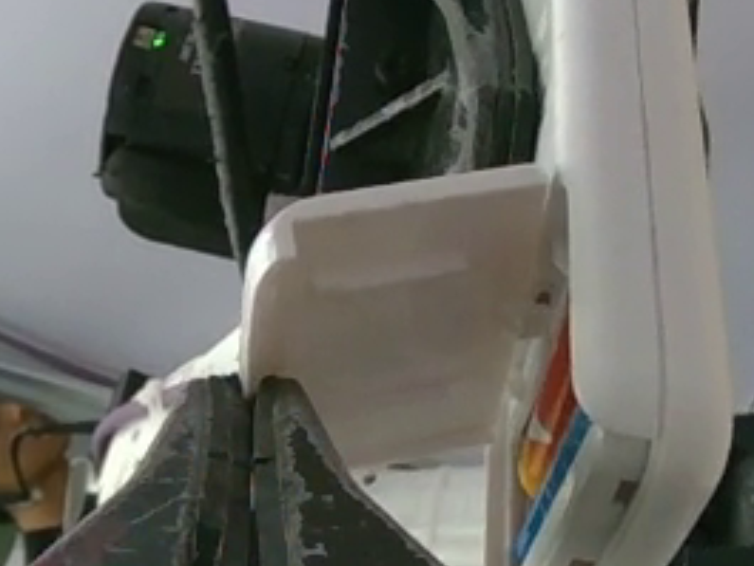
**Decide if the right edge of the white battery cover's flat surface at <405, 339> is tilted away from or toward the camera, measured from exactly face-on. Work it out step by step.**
Normal (right, down, forward): x=0.16, y=0.63, z=-0.76
Result: Away.

